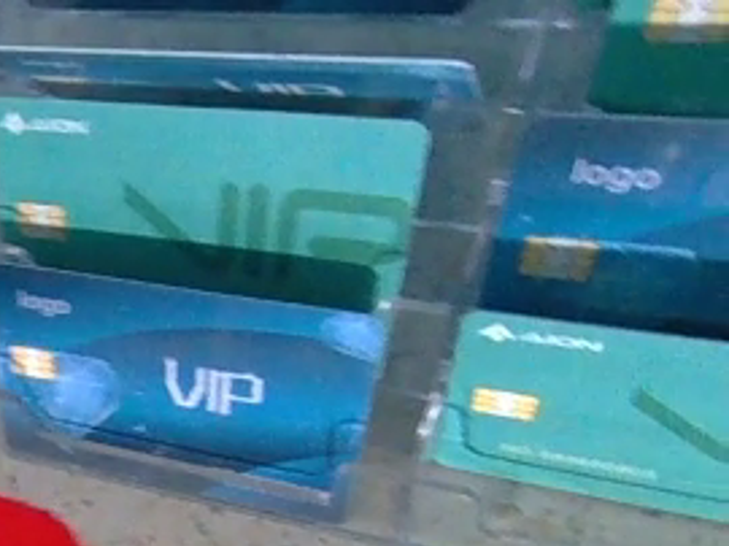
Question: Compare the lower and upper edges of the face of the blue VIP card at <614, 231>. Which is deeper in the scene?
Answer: Lower.

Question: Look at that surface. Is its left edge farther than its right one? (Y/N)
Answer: Y

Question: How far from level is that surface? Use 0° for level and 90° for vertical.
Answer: 67°.

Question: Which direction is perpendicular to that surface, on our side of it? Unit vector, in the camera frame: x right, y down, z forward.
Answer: x=-0.24, y=0.61, z=-0.76

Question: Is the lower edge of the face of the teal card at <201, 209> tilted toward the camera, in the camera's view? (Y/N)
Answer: N

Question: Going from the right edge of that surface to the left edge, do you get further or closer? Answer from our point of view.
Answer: Further.

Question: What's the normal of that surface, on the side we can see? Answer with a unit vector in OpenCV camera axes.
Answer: x=-0.24, y=0.53, z=-0.82

